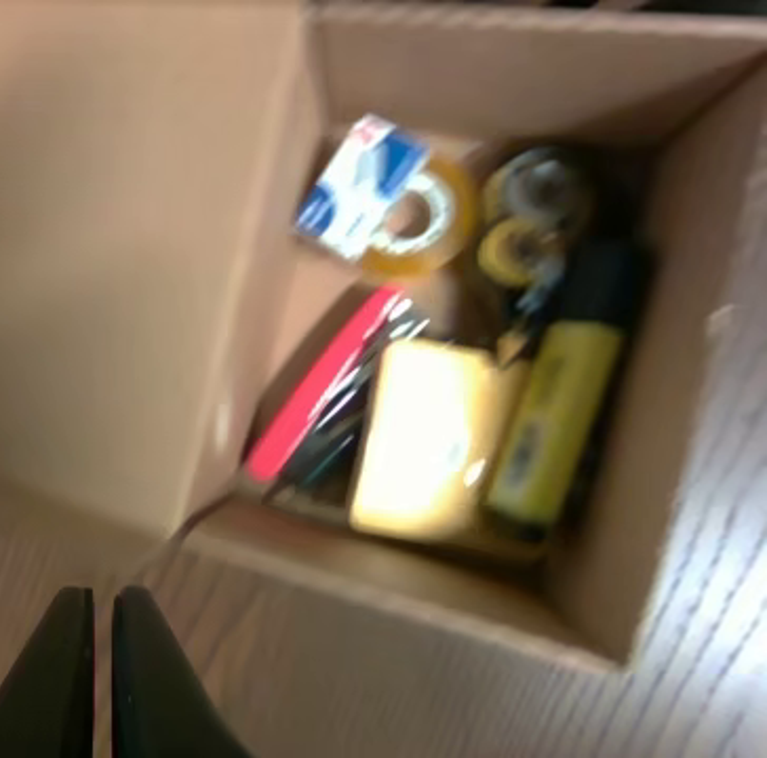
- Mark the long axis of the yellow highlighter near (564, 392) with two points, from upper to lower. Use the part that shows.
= (618, 241) and (512, 534)
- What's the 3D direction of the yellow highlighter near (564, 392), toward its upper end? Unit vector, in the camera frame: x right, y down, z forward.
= x=0.30, y=-0.95, z=0.04
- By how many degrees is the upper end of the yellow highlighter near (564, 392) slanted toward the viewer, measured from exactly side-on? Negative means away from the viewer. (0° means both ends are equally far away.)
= -5
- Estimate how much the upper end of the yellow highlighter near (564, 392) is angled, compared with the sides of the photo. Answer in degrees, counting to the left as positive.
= -20
